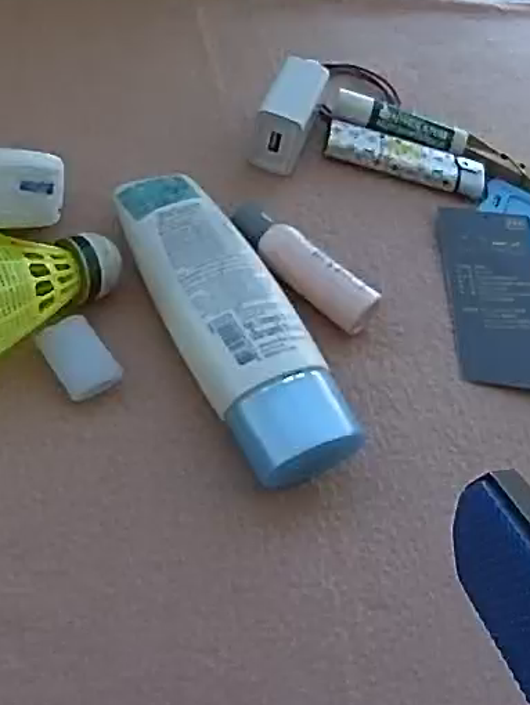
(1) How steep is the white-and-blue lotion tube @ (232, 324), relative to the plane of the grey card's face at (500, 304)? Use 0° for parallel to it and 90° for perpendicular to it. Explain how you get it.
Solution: Ends: lower (321, 476); upper (140, 173)
Axis, upper to lower (right, down, forward): (0.47, 0.77, -0.43)
Other normal: (0.12, -0.52, -0.84)
Result: 1 degree
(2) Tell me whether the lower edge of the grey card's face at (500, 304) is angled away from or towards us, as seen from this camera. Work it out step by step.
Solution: Normal (right, down, forward): (0.12, -0.52, -0.84)
Result: towards
